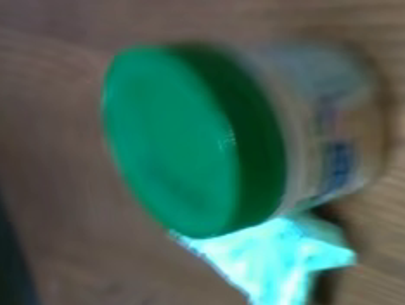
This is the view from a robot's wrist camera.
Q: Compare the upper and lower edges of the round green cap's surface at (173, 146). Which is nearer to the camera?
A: The upper edge.
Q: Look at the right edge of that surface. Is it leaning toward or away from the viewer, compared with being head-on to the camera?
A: Toward the viewer.
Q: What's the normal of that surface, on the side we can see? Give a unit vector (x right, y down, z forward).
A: (-0.76, 0.21, -0.61)
